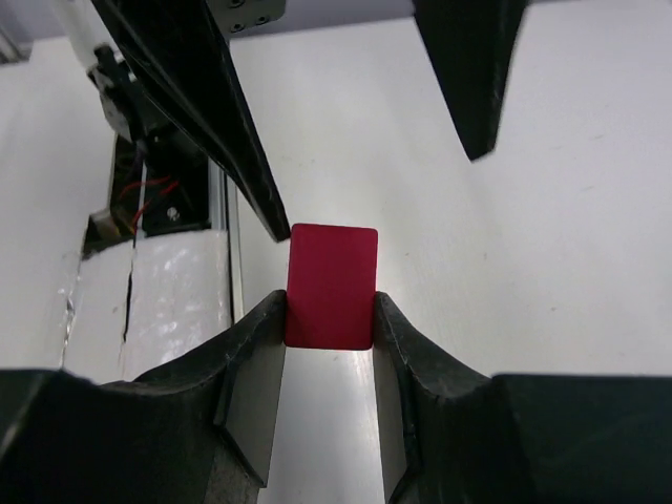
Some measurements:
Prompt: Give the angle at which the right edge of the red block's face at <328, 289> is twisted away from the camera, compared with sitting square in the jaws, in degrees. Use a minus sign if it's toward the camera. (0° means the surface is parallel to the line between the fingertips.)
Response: 5

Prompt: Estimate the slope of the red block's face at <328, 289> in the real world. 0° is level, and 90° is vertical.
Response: 25 degrees

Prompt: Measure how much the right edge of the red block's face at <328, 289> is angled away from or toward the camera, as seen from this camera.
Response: away by 2 degrees

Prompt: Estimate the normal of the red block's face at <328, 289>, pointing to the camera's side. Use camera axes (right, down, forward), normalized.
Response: [0.06, -0.13, -0.99]

